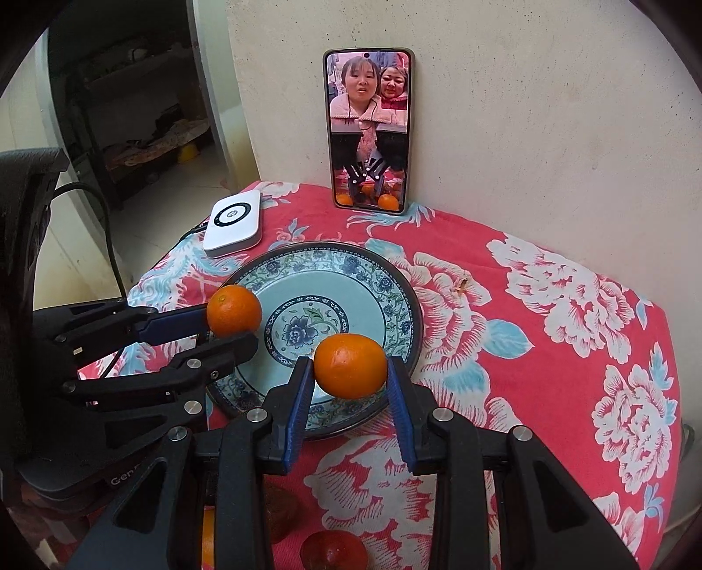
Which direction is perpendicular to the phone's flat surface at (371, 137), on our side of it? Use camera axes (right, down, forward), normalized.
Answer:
(-0.29, 0.67, -0.69)
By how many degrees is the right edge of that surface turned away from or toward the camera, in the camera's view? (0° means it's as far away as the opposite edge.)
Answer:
13° toward
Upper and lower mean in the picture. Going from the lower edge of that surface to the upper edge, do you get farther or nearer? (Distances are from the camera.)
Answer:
nearer
